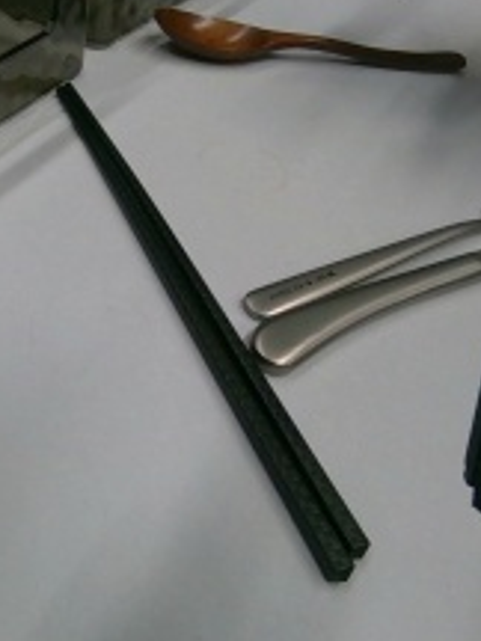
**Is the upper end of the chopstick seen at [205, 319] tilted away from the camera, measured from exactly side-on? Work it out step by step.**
Ends: upper [66, 84]; lower [354, 574]
Axis, lower to upper (right, down, forward): [-0.45, -0.72, 0.53]
Result: Yes.

